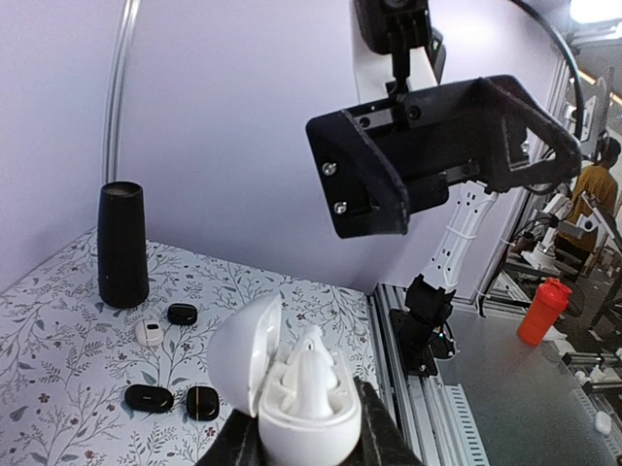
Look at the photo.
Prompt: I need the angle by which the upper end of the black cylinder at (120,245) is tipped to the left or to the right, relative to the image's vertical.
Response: 0°

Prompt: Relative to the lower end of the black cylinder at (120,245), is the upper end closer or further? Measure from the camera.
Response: closer

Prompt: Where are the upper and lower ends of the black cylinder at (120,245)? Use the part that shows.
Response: (123,181) and (122,308)

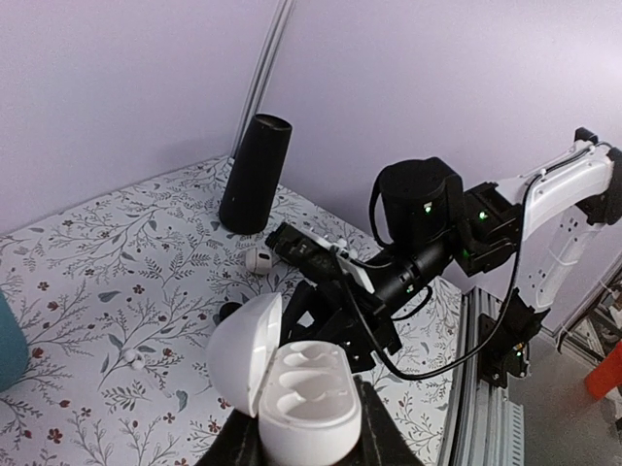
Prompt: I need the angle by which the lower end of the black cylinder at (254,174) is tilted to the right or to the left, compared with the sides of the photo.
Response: 18° left

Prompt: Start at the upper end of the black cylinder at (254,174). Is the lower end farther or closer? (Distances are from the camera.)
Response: farther

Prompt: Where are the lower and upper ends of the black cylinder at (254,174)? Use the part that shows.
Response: (236,232) and (274,116)

